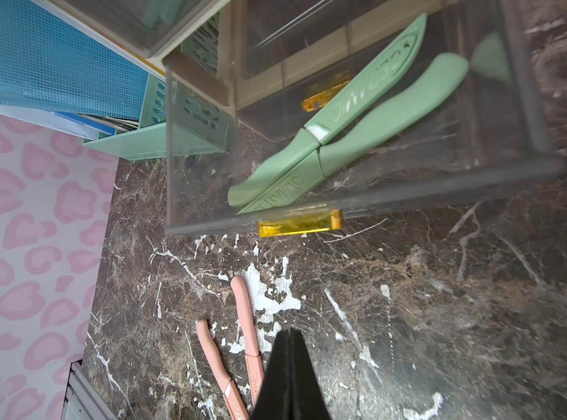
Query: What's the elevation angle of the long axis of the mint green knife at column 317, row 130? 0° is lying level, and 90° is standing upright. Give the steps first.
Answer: Ends: left column 231, row 207; right column 433, row 27
Axis, right to left (right, down, forward): (-0.74, 0.54, 0.39)
Up: (-0.56, -0.15, -0.81)
Result: 1 degree
